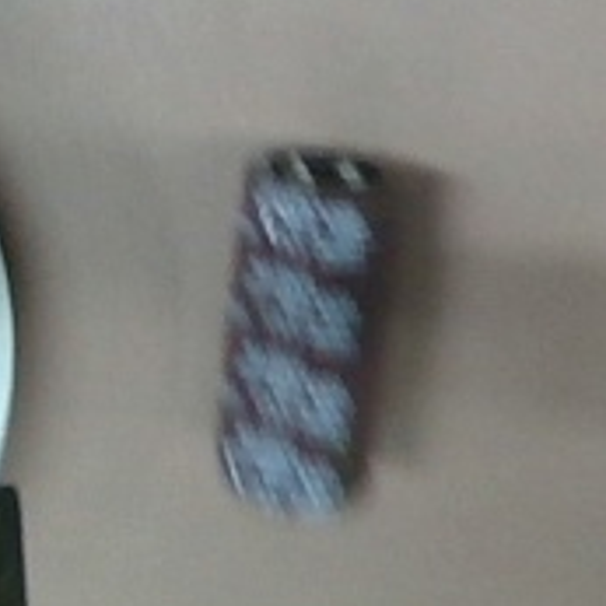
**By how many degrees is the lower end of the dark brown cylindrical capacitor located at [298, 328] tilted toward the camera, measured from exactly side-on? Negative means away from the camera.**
-23

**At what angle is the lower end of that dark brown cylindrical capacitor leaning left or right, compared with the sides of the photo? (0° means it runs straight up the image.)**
left by 5 degrees

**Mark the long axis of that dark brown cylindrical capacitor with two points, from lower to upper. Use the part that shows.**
[282, 515] and [314, 150]

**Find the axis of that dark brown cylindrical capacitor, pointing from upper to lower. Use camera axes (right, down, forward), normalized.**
[-0.07, 0.93, 0.36]

